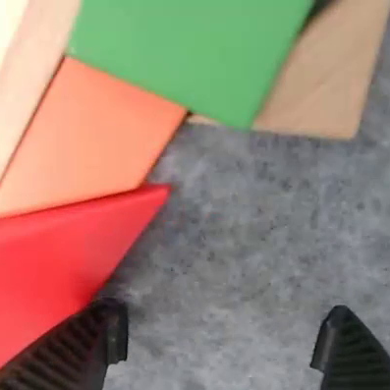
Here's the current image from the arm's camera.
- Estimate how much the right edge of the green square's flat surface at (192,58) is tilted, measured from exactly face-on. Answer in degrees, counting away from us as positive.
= 5
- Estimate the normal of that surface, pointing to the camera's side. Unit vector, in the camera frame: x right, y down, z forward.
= x=0.09, y=0.31, z=-0.95
